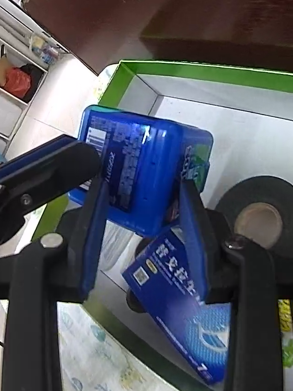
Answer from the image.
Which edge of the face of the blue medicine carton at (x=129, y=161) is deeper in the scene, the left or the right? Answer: left
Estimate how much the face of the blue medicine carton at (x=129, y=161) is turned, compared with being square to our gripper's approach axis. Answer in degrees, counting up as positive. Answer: 24
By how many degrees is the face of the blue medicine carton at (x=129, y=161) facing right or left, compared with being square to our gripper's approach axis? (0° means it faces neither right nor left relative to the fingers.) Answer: left by 33 degrees
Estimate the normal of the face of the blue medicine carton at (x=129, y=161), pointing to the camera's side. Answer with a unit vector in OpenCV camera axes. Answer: x=-0.50, y=0.10, z=-0.86
